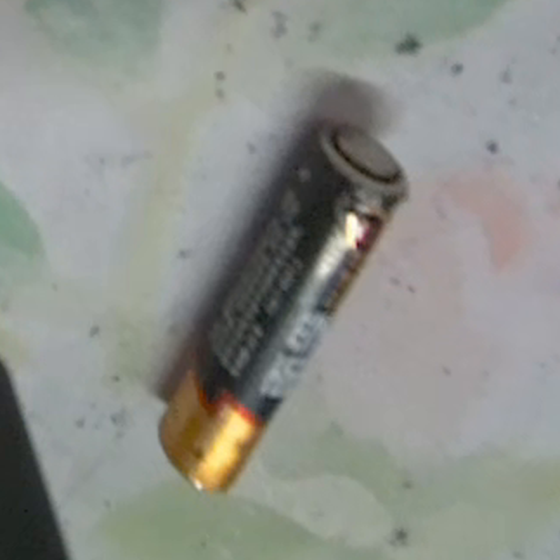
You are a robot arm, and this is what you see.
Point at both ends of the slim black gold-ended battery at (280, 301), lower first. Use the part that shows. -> (180, 473) and (374, 138)
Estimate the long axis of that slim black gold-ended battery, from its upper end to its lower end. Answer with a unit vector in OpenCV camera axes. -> (-0.49, 0.73, 0.48)
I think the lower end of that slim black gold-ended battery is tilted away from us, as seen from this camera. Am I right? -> yes
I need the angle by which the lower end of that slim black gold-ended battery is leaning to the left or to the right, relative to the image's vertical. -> 30° left
